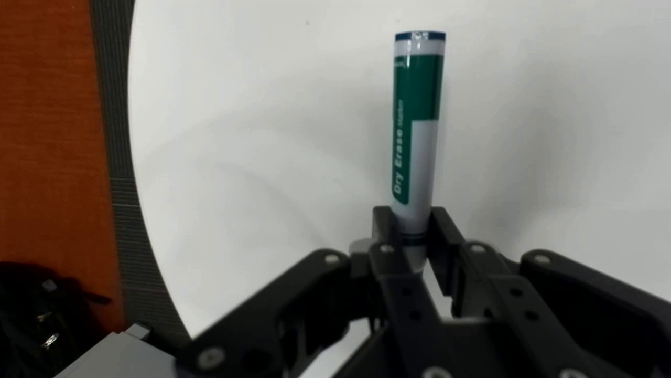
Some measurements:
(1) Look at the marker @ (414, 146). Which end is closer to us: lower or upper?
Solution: Upper.
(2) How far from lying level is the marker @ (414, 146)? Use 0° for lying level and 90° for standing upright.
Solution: 9 deg.
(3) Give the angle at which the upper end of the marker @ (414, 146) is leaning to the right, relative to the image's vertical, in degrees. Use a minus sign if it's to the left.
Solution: 3
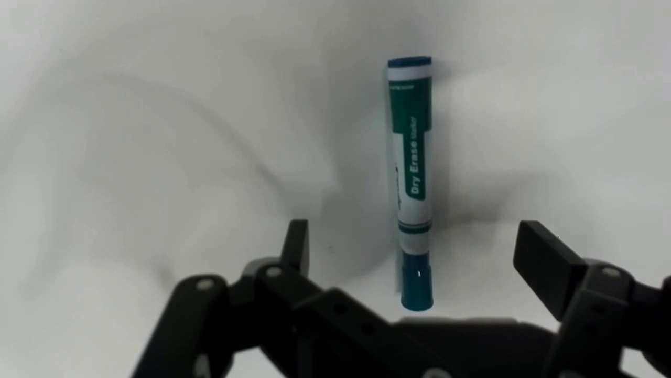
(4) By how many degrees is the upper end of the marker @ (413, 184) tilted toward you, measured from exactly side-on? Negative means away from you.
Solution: 29
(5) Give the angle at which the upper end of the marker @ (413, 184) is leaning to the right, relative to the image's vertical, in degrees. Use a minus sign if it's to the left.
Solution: -1
